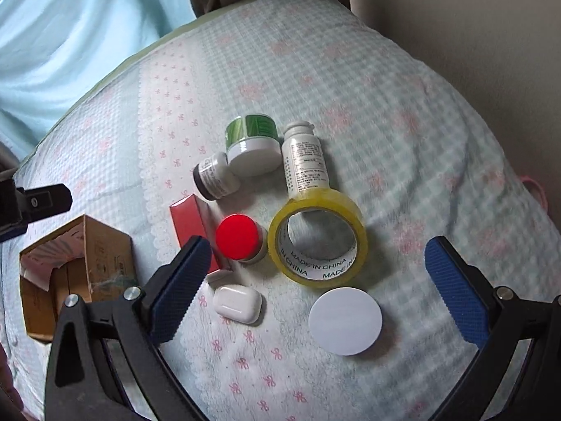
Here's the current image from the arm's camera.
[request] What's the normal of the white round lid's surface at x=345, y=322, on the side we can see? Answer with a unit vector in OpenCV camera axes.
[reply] [-0.30, -0.35, -0.89]
